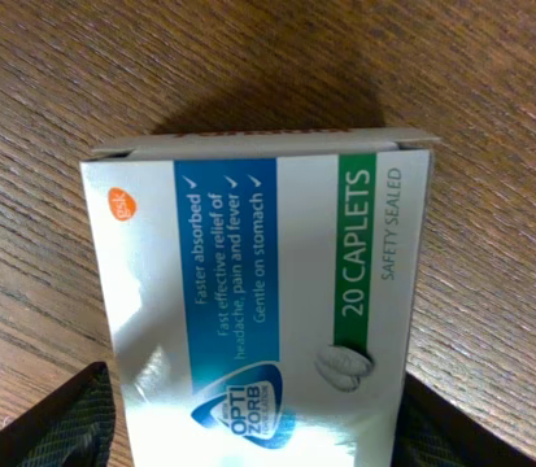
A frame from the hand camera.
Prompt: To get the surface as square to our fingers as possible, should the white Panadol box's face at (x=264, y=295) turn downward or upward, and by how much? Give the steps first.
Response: Normal (right, down, forward): [0.00, 0.35, -0.94]
Fingers: [-0.05, -0.44, 0.90]
Result: Turn it down by 6 degrees.

